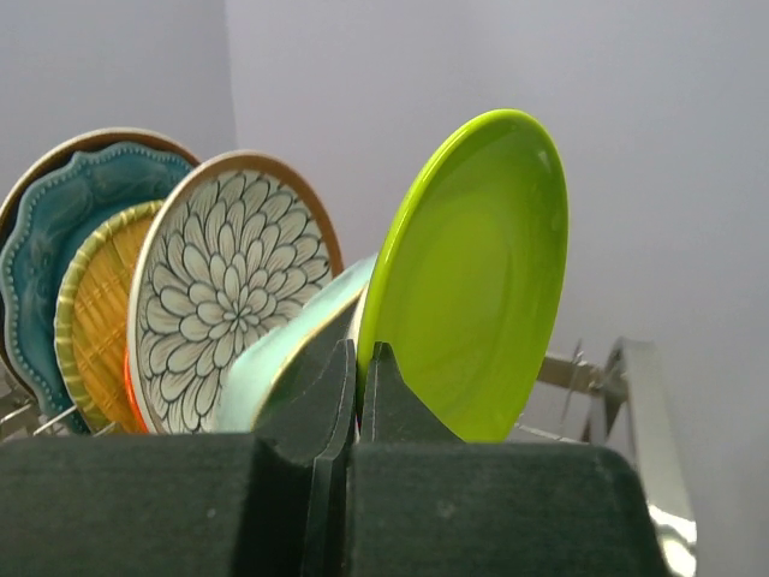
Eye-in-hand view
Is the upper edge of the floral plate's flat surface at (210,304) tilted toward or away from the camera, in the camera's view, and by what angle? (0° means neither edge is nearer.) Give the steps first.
Normal (right, down, forward): (0.92, 0.00, -0.39)
Result: toward the camera by 1 degree
